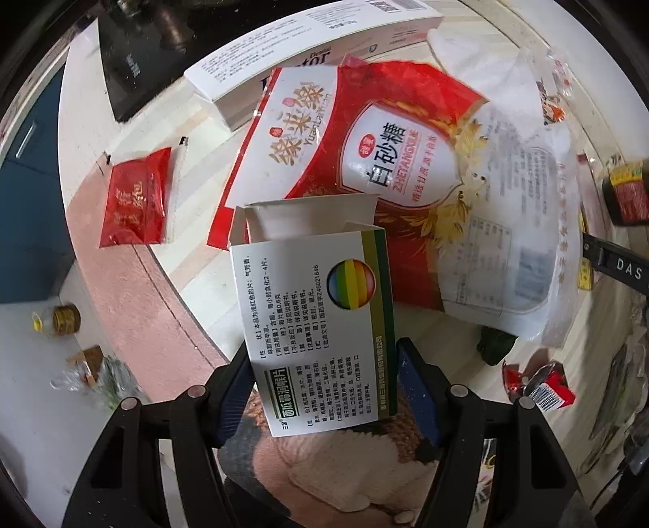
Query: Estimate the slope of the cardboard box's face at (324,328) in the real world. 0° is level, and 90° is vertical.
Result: 8 degrees.
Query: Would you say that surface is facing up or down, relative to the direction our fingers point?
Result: Up.
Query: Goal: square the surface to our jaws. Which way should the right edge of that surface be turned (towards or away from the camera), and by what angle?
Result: Turn it 8 degrees towards the camera.
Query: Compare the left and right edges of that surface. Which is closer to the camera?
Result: The left edge.
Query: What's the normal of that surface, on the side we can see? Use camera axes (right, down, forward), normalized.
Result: [0.15, 0.02, -0.99]
